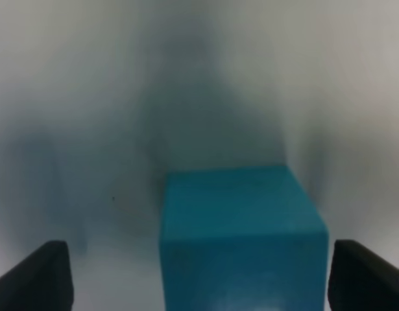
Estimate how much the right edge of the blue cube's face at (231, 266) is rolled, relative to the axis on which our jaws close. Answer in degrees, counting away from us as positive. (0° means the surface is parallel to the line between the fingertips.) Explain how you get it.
Normal (right, down, forward): (0.04, 0.26, -0.96)
Line between the fingertips: (1.00, -0.01, 0.01)
Result: 1
